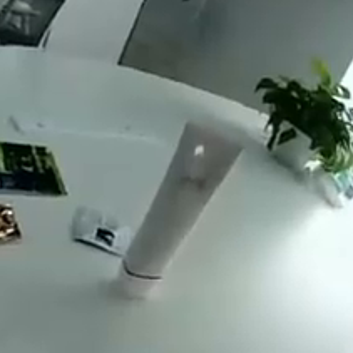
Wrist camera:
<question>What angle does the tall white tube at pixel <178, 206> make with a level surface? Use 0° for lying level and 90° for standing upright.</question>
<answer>87 degrees.</answer>
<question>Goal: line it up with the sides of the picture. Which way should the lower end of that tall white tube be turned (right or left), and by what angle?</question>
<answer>Turn it right by 30 degrees.</answer>
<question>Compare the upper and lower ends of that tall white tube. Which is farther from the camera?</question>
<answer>The lower end.</answer>
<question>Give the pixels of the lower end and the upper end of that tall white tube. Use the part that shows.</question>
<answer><132, 281> and <221, 130></answer>
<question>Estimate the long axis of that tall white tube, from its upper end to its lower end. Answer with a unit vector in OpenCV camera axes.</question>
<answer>[-0.46, 0.82, 0.36]</answer>
